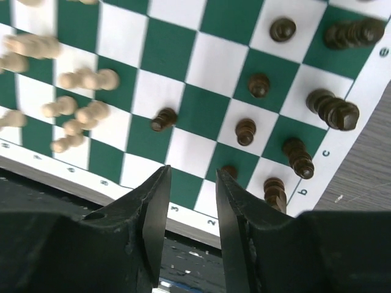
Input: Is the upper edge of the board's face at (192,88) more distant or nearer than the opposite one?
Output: Nearer.
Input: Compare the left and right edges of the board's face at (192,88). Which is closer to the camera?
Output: The right edge.
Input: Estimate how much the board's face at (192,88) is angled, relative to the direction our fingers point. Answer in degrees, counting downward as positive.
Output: -27
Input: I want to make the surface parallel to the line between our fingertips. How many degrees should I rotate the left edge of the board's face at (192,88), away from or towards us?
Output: Turn it 11 degrees towards us.
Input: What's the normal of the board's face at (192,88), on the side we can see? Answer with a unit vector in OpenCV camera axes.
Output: x=-0.20, y=0.38, z=-0.90
